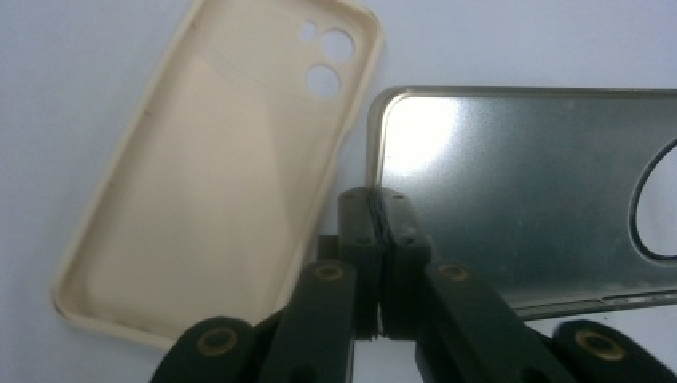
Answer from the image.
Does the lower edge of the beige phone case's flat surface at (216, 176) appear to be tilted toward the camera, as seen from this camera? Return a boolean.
True

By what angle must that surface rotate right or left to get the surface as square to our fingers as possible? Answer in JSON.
{"turn": "left", "degrees": 15}

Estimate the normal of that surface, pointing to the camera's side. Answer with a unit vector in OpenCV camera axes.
[0.24, -0.13, -0.96]

